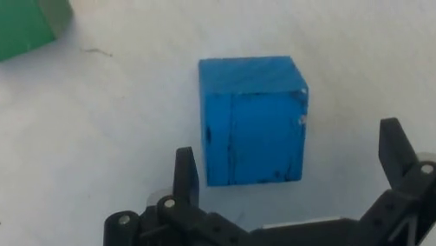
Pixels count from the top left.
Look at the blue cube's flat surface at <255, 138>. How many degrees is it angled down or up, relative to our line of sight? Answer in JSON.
{"direction": "down", "degrees": 26}
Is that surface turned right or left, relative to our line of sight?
Right.
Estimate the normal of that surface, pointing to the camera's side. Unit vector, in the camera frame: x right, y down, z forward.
[0.07, 0.41, -0.91]
